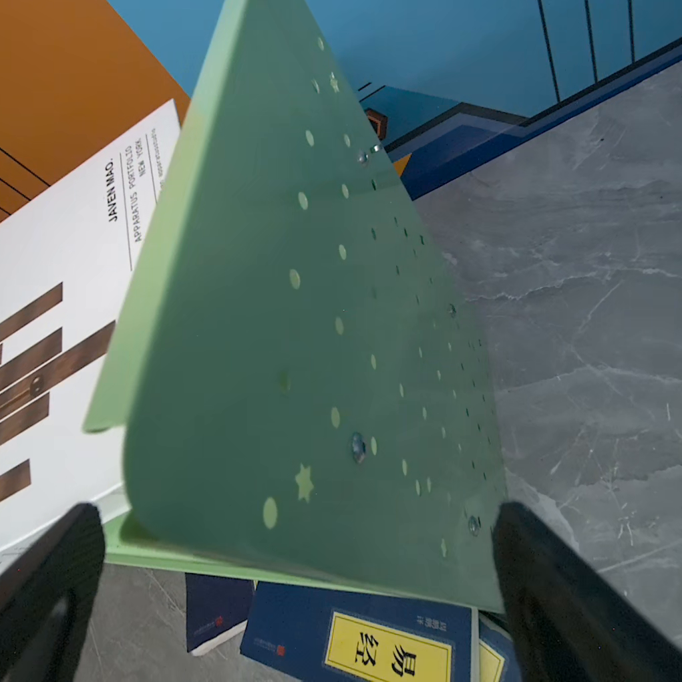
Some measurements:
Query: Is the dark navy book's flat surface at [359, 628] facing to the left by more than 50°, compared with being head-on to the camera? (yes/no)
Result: No.
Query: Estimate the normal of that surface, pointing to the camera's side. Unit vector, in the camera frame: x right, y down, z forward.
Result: [-0.49, -0.50, -0.72]
